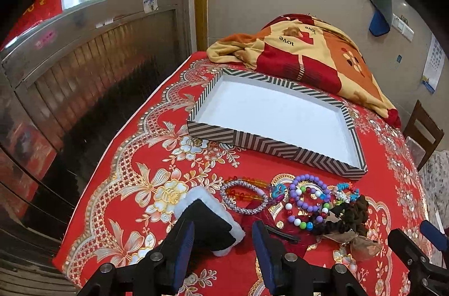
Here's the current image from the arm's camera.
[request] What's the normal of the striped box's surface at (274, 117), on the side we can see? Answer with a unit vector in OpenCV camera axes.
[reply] x=0.04, y=-0.64, z=-0.77
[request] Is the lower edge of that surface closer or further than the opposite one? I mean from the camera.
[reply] Closer.
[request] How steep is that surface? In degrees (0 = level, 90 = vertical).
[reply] 0 deg.
